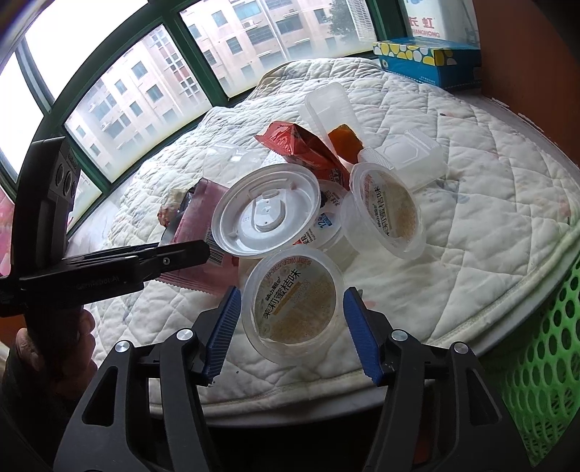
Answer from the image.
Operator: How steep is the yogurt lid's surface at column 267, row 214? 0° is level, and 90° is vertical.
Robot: 1°
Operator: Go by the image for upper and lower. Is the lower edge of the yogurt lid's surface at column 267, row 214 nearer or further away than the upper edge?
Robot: Nearer
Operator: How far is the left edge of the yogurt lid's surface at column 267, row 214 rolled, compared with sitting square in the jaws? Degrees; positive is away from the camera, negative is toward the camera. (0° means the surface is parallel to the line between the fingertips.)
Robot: 20
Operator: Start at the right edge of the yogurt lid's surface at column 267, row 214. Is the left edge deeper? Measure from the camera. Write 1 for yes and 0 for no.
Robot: 1
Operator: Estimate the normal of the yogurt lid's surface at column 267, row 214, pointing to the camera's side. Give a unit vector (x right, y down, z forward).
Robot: x=-0.34, y=-0.57, z=-0.75
